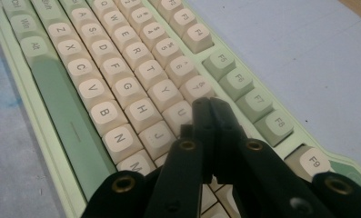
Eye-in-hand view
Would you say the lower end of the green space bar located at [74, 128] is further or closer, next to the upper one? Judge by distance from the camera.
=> Closer.
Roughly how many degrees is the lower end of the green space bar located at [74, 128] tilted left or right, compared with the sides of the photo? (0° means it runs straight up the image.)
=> 24 deg right.
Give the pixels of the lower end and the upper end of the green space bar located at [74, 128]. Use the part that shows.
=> [102, 191] and [43, 59]
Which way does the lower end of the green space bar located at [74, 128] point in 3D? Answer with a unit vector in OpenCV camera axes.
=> (0.53, 0.77, -0.36)
